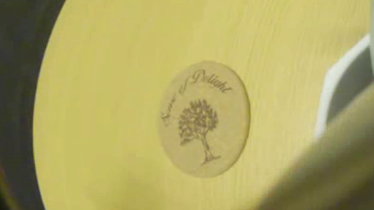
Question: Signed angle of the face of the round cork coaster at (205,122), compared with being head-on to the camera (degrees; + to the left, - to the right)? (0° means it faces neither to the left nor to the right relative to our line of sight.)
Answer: 41

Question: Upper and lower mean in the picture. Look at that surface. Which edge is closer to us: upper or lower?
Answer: The lower edge.

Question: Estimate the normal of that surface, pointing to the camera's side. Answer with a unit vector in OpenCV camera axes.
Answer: [-0.69, -0.17, -0.70]

